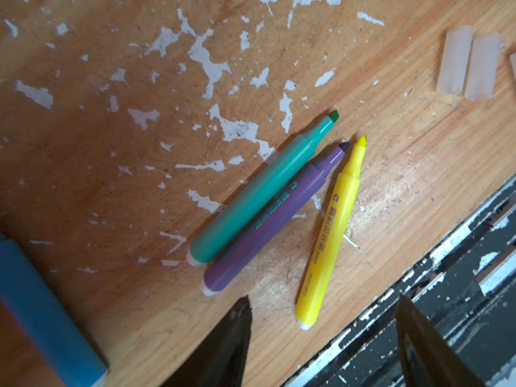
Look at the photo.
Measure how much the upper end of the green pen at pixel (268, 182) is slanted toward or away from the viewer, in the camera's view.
toward the viewer by 8 degrees
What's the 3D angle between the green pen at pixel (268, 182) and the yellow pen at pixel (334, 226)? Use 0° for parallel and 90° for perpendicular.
27 degrees
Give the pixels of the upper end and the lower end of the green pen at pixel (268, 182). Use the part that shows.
(337, 112) and (189, 263)
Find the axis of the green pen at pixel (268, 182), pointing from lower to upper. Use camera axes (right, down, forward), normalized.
[0.70, -0.69, -0.18]
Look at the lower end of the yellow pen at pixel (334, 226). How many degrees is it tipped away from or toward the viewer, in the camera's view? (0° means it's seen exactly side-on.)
away from the viewer by 14 degrees
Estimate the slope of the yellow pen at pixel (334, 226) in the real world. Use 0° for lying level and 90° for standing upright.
0 degrees
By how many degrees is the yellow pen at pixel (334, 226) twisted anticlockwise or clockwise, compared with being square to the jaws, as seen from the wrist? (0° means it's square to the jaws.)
clockwise by 21 degrees
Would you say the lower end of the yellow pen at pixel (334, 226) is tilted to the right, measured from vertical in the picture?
nope
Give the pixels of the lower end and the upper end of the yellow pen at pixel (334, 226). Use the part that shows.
(300, 327) and (364, 136)
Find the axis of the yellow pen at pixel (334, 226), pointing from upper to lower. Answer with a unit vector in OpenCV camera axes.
[-0.30, 0.94, 0.18]
